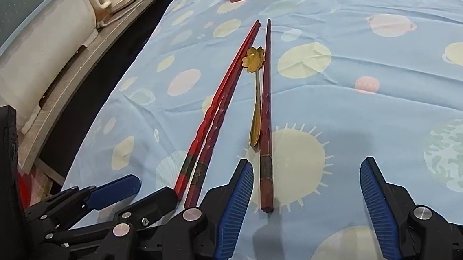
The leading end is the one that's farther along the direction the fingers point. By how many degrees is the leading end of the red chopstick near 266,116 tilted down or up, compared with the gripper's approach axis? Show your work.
Ends: upper 268,19; lower 267,213
Axis, lower to upper (right, down, forward): x=0.10, y=-0.77, z=0.63
Fingers: x=0.28, y=-0.35, z=0.89
Result: up by 30°
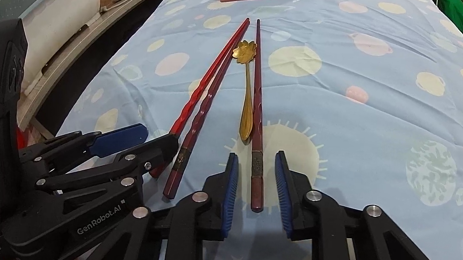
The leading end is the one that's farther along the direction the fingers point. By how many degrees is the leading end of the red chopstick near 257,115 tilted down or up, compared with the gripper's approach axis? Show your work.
Ends: upper 258,19; lower 256,212
Axis, lower to upper (right, down, forward): x=0.09, y=-0.82, z=0.56
Fingers: x=0.12, y=-0.35, z=0.93
Result: up by 35°
